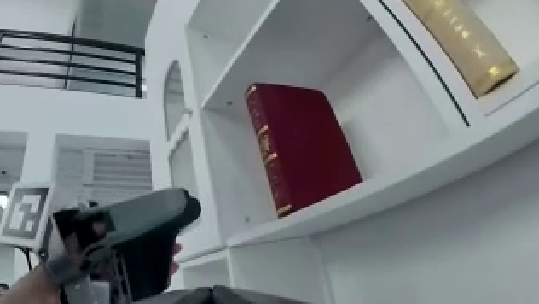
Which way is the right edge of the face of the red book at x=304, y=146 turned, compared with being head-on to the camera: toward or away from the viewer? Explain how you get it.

Normal (right, down, forward): x=0.42, y=-0.46, z=-0.78
Result: away from the viewer

